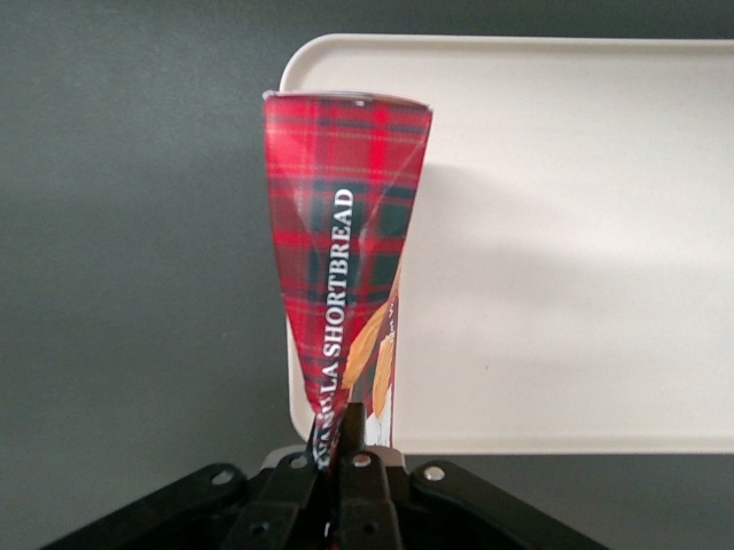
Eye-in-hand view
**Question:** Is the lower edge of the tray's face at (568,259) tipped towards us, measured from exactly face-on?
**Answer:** nope

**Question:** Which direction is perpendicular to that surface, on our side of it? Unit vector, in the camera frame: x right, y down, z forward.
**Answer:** [0.01, 0.22, -0.98]

